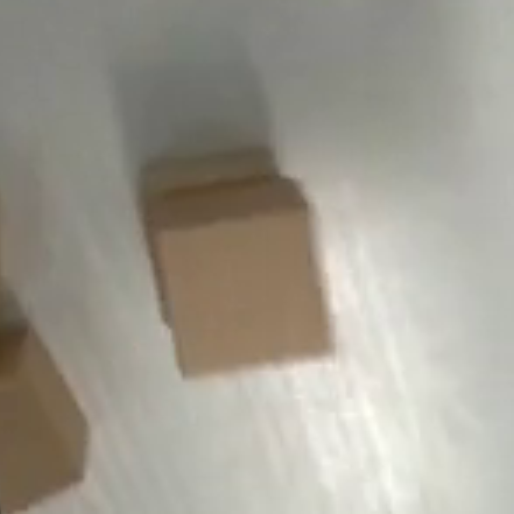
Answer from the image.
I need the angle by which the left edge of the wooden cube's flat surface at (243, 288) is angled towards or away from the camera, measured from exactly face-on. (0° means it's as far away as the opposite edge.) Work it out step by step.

Normal (right, down, forward): (0.07, 0.26, -0.96)
Result: towards by 4 deg

